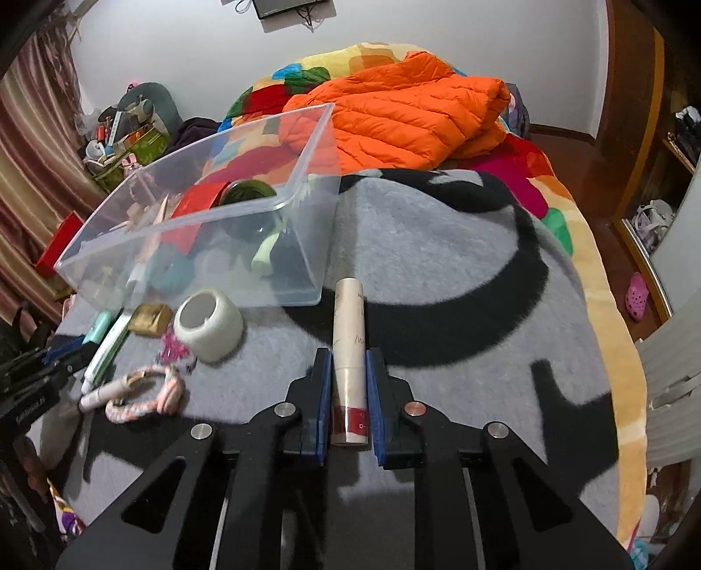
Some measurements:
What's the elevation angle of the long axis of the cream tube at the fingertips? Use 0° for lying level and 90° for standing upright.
2°.
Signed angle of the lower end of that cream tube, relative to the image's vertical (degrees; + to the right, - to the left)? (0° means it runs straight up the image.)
1
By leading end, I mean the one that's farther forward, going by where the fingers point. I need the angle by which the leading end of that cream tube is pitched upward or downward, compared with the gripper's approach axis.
Up by 36°.
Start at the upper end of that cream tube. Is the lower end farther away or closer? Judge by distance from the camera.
Closer.
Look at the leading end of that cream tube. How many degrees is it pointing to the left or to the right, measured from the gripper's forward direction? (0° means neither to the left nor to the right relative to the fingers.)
Left by 1°.
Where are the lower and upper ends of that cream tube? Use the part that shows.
(351, 446) and (348, 278)
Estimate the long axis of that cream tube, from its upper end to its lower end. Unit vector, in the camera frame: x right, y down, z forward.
[0.02, 0.76, -0.65]
